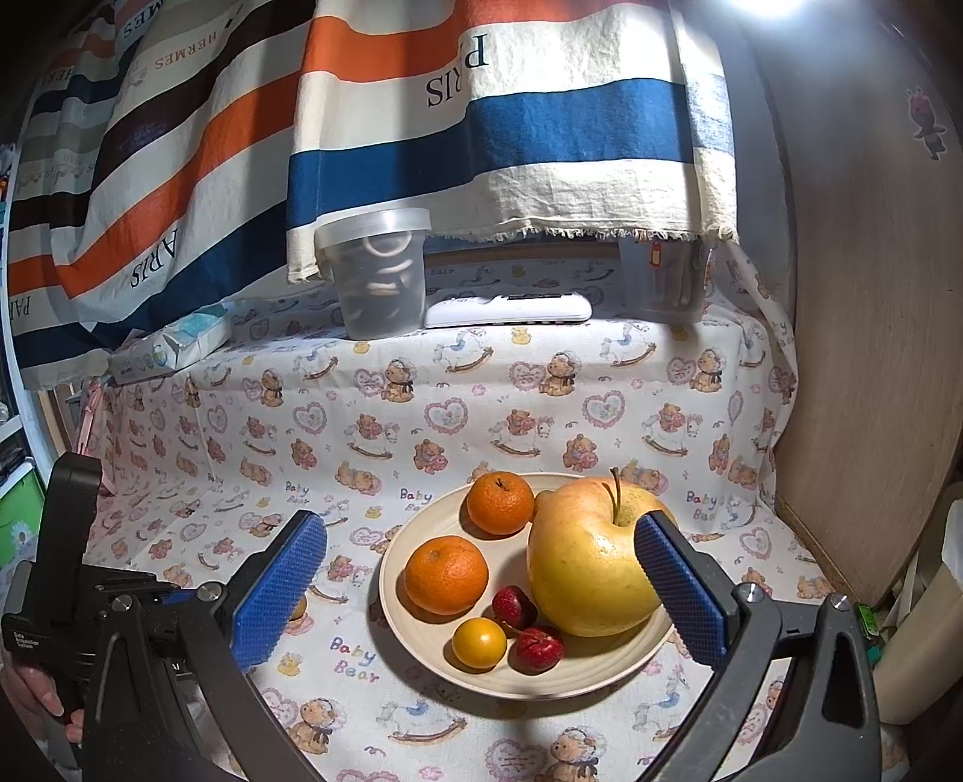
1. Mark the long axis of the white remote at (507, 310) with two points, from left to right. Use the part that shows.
(423, 315) and (591, 309)
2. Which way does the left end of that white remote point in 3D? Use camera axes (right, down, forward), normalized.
(-0.96, -0.01, 0.26)
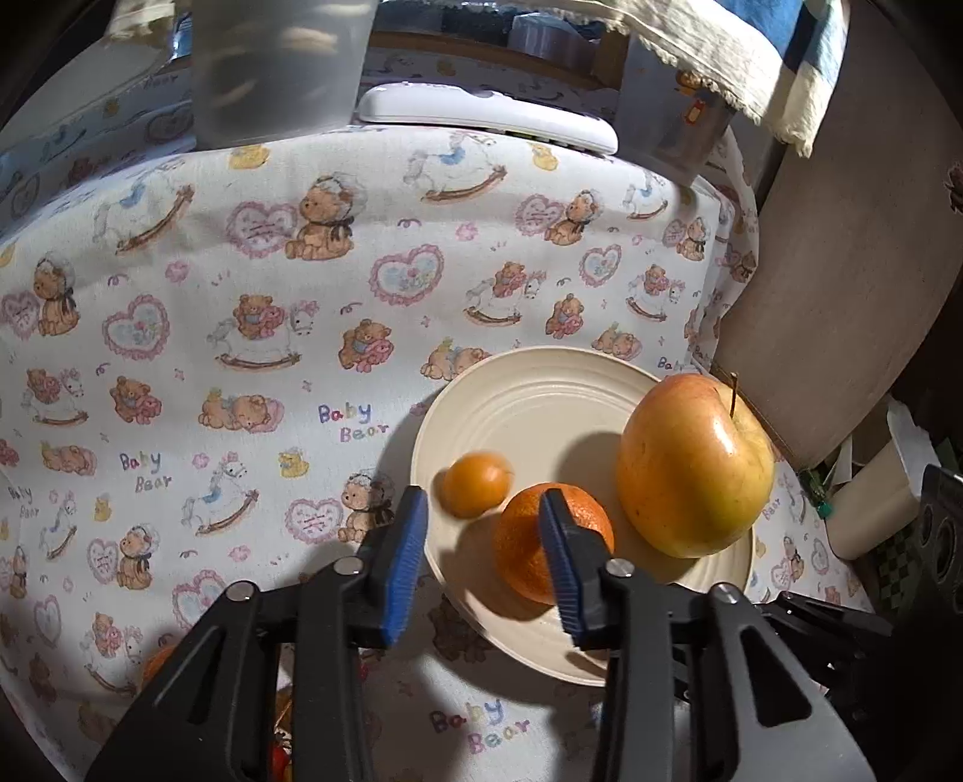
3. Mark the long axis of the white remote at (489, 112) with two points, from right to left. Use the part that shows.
(618, 146) and (356, 102)
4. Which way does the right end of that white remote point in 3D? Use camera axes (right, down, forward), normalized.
(0.94, -0.08, 0.33)
